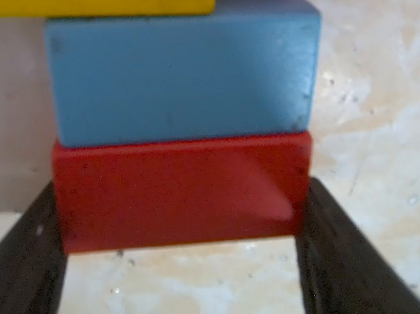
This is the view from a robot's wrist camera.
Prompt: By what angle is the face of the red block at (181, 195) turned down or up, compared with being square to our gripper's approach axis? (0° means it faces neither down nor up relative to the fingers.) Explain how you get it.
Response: Normal (right, down, forward): [0.14, 0.64, -0.76]
Fingers: [-0.06, -0.76, 0.65]
Result: Up by 9°.

